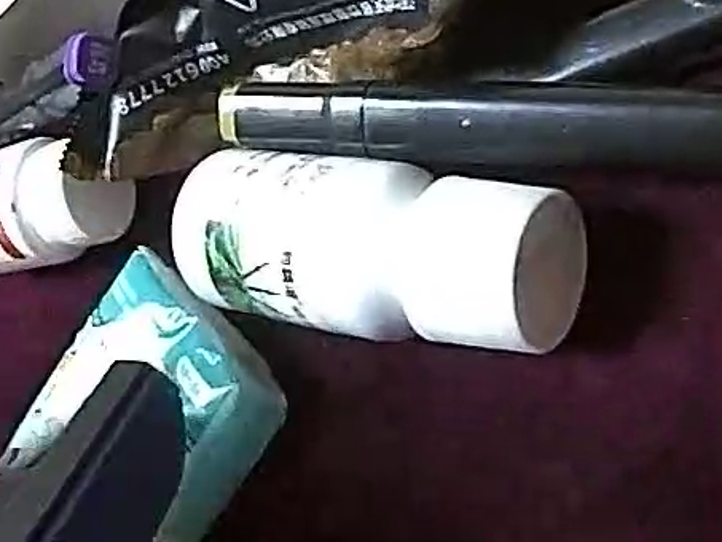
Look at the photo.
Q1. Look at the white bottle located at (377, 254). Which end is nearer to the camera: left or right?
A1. the right end

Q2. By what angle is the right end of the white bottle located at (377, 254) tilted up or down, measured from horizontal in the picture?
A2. 11° down

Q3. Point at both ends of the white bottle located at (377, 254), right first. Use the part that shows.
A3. (582, 290) and (173, 212)

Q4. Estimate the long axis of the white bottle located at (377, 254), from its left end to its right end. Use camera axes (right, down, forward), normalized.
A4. [0.85, 0.17, -0.50]

